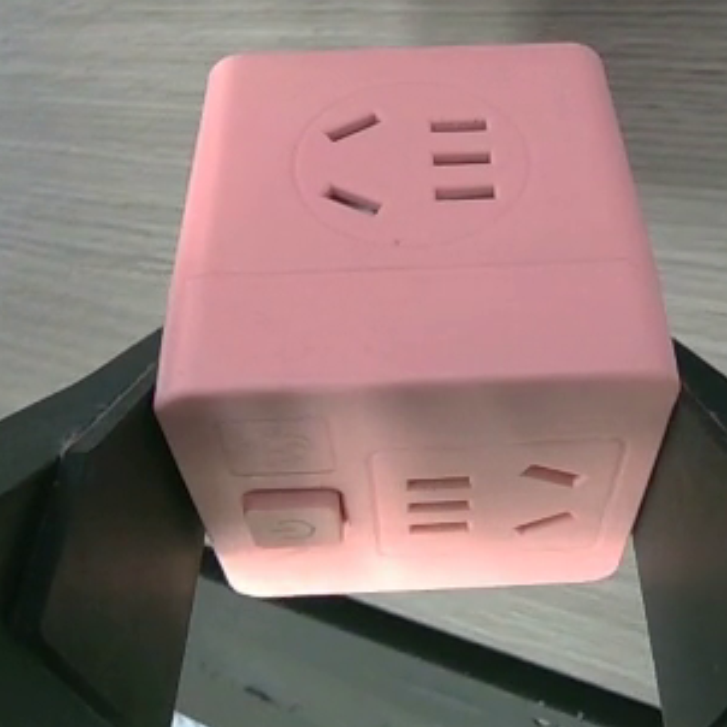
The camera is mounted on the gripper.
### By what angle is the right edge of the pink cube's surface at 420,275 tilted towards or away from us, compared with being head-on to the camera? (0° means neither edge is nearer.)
2° towards us

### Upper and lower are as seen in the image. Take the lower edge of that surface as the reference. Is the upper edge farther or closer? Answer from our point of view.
farther

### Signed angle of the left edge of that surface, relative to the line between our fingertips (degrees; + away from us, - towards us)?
1

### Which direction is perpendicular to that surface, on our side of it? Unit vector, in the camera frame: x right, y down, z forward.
(-0.07, -0.50, -0.86)

